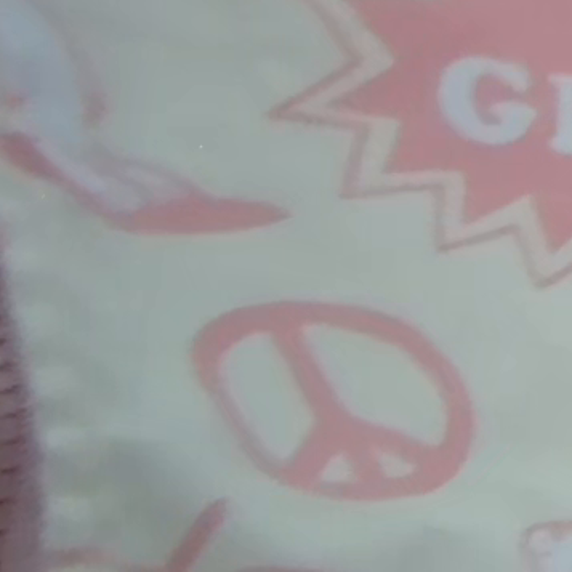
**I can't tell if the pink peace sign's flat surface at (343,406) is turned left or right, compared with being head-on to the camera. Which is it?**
left

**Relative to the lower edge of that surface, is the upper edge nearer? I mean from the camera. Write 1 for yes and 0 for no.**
1

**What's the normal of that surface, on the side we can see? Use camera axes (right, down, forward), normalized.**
(-0.60, 0.66, -0.45)

